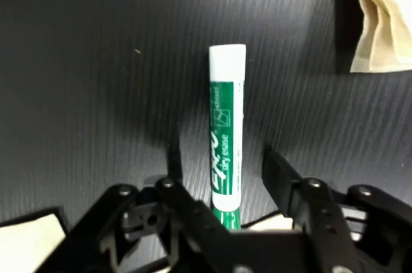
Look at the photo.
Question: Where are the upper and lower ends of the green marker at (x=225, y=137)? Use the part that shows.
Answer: (x=225, y=44) and (x=226, y=228)

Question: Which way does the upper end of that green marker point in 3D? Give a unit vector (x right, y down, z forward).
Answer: (-0.02, -0.95, -0.31)

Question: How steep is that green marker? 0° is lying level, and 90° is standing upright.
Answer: 3°

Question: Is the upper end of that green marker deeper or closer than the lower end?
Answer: Closer

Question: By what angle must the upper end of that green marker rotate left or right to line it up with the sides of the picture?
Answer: 0°

